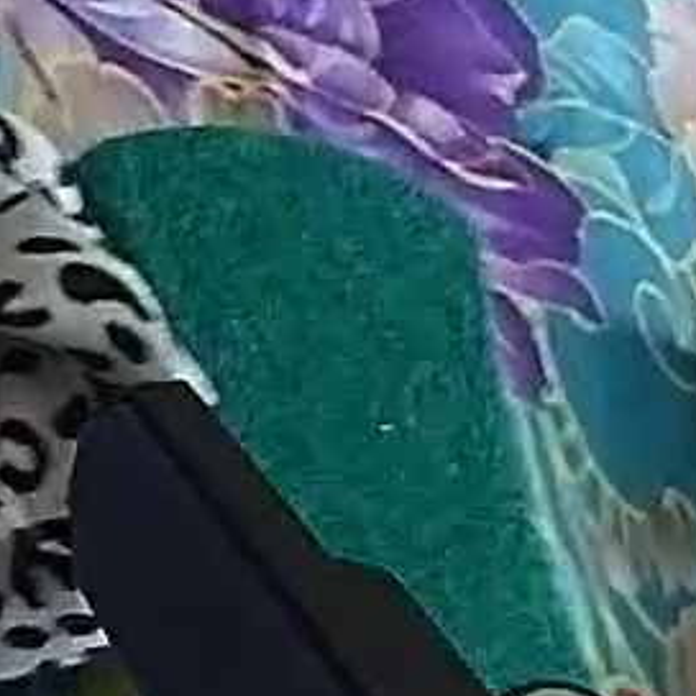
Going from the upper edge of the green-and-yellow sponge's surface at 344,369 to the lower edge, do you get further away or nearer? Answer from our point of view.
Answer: nearer
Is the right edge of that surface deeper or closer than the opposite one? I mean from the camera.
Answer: deeper
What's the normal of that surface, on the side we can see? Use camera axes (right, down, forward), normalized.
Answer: [0.66, -0.46, -0.59]
